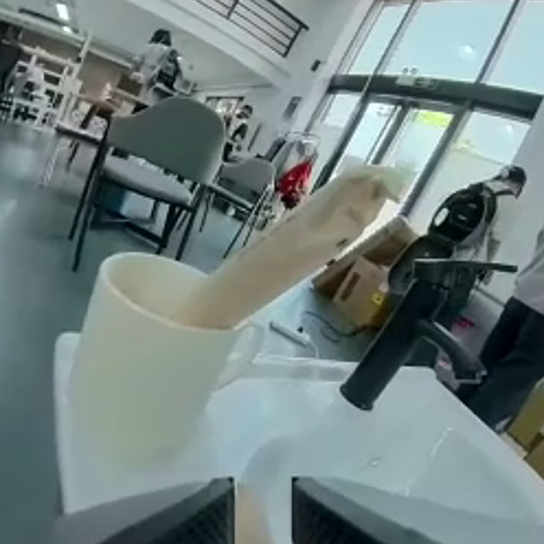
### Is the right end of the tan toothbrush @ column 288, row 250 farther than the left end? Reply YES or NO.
NO

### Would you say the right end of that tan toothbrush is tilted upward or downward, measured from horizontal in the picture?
Upward

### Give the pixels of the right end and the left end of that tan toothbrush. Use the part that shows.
column 399, row 168 and column 185, row 331

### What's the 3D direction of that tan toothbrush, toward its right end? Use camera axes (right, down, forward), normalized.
[0.75, -0.57, -0.33]

